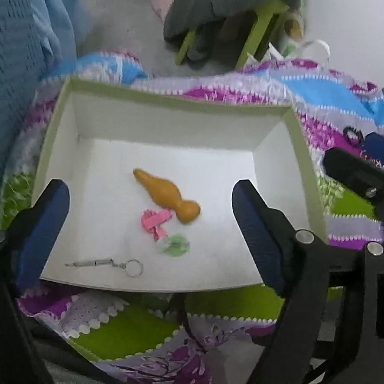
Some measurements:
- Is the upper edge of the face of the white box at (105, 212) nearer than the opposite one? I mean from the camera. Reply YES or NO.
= NO
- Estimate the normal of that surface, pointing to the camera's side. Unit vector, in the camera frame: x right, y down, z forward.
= x=0.29, y=-0.33, z=-0.90
